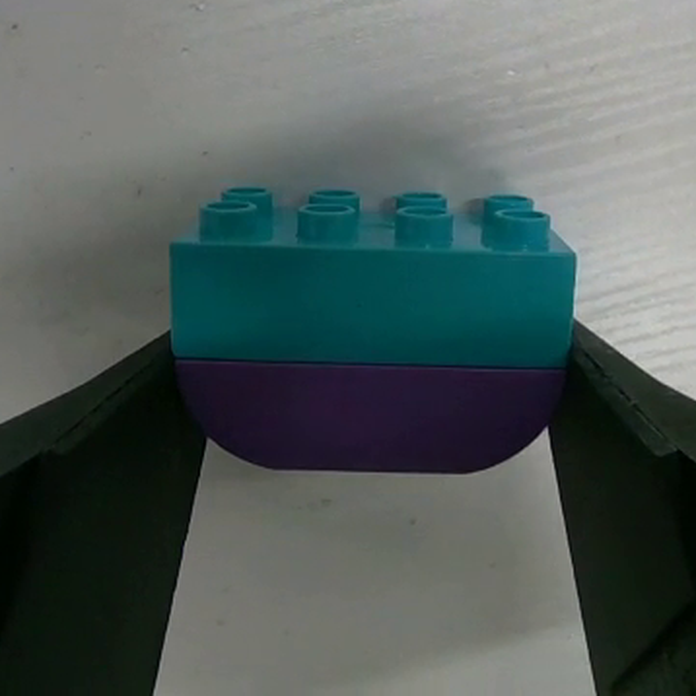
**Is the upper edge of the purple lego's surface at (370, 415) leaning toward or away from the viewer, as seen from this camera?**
toward the viewer

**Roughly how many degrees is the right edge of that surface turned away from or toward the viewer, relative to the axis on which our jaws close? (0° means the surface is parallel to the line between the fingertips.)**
away from the viewer by 2°

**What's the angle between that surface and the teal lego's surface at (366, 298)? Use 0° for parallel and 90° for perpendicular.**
7°

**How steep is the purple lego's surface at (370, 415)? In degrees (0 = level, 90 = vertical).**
3°

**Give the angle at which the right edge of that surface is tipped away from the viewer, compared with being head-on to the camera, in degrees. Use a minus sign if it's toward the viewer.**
-1

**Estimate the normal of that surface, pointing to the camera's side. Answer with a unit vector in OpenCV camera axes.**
[-0.05, 0.41, -0.91]

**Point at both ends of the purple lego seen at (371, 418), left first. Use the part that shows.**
(174, 414) and (566, 420)

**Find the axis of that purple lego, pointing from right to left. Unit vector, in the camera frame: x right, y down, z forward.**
[-1.00, -0.02, 0.04]

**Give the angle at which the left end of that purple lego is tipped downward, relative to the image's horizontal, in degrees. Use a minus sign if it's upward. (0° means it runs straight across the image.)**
-1

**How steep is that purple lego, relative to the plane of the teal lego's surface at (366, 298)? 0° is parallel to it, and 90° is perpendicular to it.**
0°

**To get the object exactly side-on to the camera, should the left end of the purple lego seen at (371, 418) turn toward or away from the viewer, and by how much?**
0°

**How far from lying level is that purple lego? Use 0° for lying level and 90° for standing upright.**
2°

